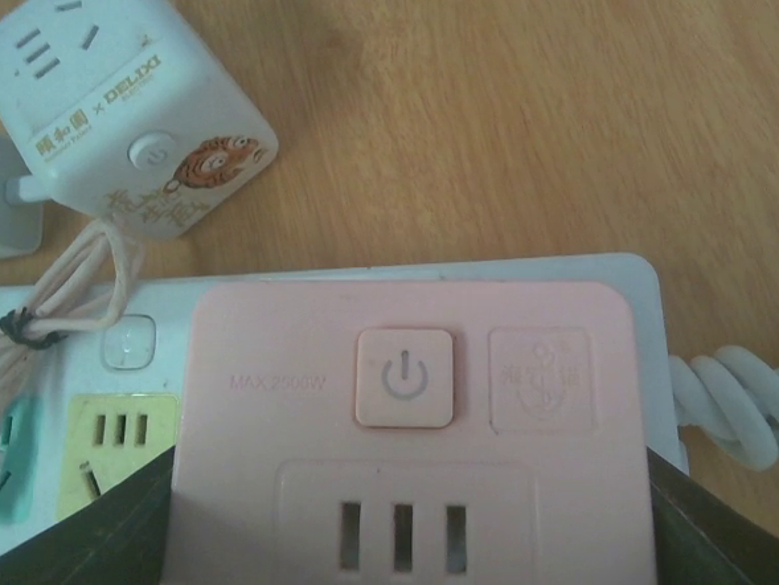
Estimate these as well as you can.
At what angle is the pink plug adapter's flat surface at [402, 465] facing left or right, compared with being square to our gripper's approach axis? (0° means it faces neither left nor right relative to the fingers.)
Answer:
1 deg right
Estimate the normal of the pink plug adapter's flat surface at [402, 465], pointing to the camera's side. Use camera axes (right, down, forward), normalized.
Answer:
x=-0.03, y=-0.15, z=-0.99
